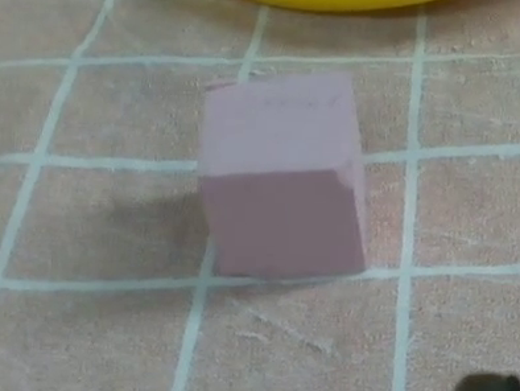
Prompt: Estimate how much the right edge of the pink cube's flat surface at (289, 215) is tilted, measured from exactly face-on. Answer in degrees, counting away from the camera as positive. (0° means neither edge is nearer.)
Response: -7

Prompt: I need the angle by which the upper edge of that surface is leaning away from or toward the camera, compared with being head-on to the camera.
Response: 45 degrees toward

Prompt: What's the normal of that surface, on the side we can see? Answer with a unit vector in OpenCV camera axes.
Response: (-0.10, 0.69, -0.72)

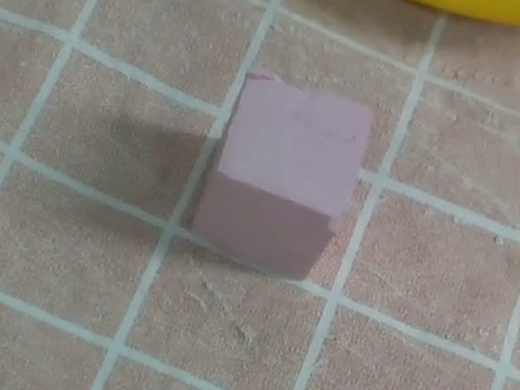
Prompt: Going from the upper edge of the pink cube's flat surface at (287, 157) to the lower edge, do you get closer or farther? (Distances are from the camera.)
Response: Closer

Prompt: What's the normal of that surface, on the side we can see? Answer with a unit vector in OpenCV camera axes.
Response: (0.25, -0.50, -0.83)

